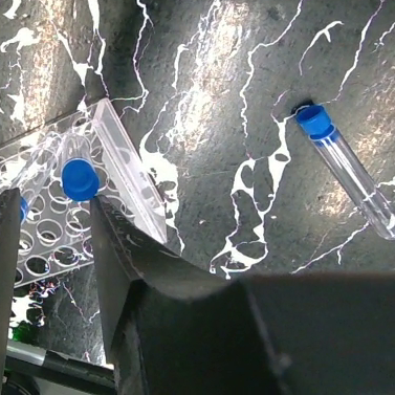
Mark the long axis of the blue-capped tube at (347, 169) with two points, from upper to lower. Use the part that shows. (307, 105) and (391, 239)
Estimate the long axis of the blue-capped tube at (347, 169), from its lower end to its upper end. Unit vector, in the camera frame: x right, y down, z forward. x=-0.50, y=-0.62, z=-0.61
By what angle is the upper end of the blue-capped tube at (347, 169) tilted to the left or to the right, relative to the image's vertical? 32 deg left.
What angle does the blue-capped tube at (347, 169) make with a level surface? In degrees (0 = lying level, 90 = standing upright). 8 deg.
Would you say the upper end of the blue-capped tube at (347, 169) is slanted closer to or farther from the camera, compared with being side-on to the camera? Closer.
